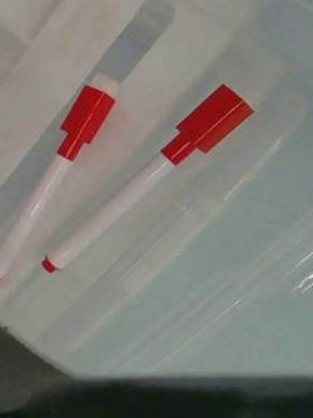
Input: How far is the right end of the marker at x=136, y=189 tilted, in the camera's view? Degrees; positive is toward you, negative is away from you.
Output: 9
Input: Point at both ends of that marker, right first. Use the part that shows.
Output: x=238, y=95 and x=47, y=271
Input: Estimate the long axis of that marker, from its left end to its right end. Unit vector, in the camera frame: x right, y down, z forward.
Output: (0.71, -0.69, -0.16)
